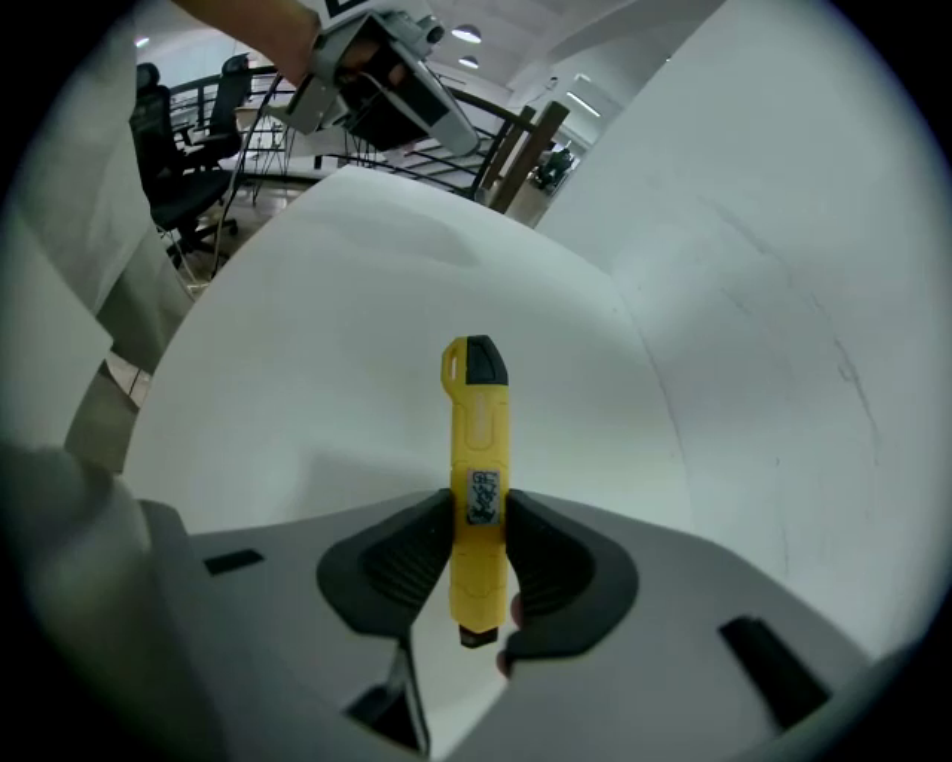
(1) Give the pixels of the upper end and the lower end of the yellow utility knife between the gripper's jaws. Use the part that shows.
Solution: x=478, y=335 and x=478, y=646
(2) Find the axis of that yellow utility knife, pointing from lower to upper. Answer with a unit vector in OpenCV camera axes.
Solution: (0.00, -0.96, 0.27)
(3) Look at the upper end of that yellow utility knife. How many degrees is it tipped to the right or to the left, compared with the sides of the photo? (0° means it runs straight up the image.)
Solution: 0 degrees
